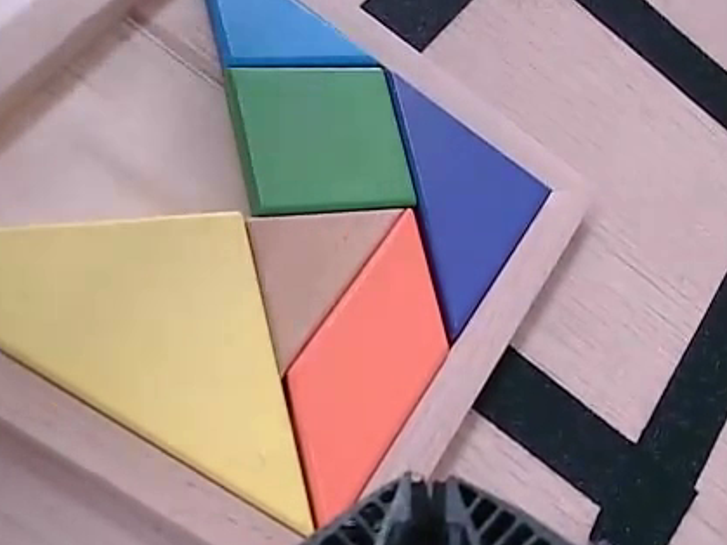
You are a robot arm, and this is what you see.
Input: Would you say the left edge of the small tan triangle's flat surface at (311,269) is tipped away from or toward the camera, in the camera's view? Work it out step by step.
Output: Normal (right, down, forward): [0.20, -0.42, -0.89]
Result: Toward.
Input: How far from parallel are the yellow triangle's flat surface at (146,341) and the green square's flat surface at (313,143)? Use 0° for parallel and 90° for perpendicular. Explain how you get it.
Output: Normal (right, down, forward): [0.19, -0.41, -0.89]
Other normal: [0.19, -0.43, -0.88]
Result: 1°.
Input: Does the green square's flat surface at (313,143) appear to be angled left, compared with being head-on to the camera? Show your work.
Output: Normal (right, down, forward): [0.19, -0.43, -0.88]
Result: No.
